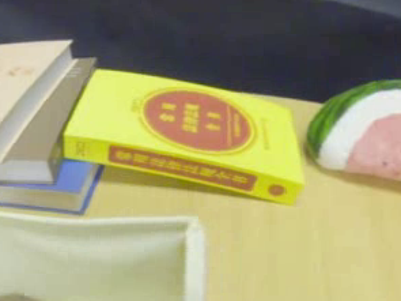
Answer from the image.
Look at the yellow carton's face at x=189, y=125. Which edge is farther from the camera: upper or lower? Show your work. Normal (right, down, forward): (0.24, -0.74, -0.63)
Result: The upper edge.
